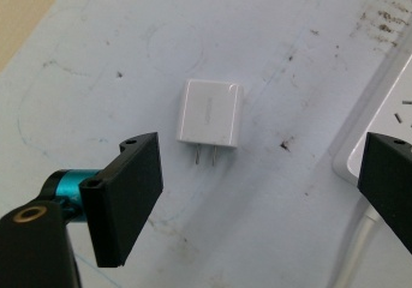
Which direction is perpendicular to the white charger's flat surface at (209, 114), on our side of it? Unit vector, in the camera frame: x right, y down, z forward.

(-0.16, -0.14, -0.98)

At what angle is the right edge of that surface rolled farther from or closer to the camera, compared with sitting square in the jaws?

2 degrees closer to the camera

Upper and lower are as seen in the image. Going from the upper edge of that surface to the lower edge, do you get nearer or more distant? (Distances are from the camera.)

nearer

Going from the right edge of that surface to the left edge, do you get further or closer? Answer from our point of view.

further

